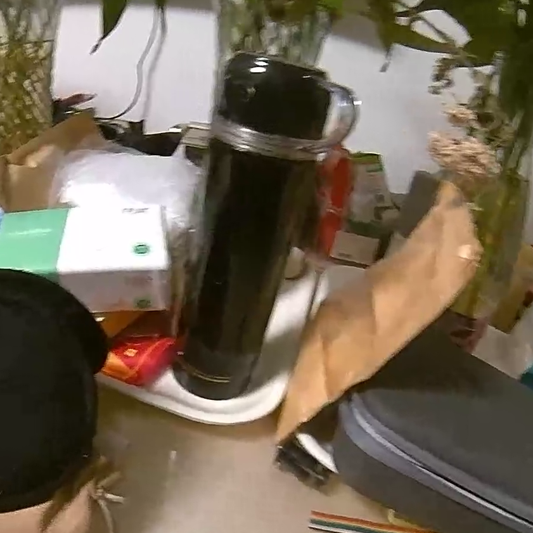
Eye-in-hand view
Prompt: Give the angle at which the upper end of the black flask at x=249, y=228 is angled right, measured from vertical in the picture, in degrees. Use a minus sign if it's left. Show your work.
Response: Ends: upper x=292, y=62; lower x=202, y=396
Result: 15

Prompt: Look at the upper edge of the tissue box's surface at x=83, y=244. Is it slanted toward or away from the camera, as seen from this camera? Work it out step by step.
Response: Normal (right, down, forward): x=0.16, y=-0.79, z=-0.60
Result: Away from the camera.

